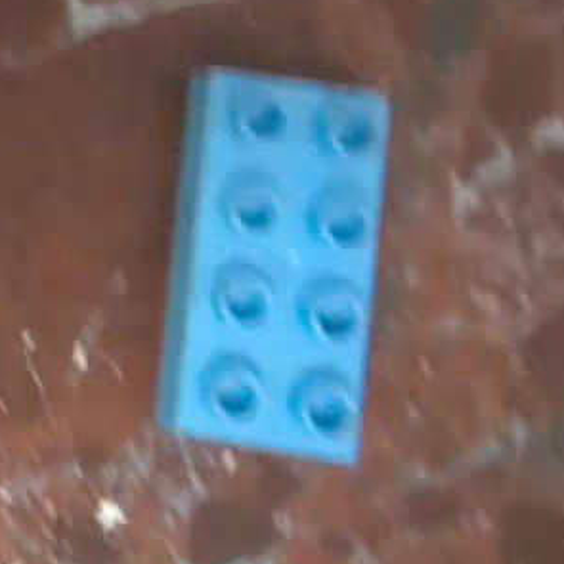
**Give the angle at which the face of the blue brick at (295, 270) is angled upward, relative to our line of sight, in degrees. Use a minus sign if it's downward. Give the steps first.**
Normal (right, down, forward): (0.45, 0.01, -0.89)
Result: 0

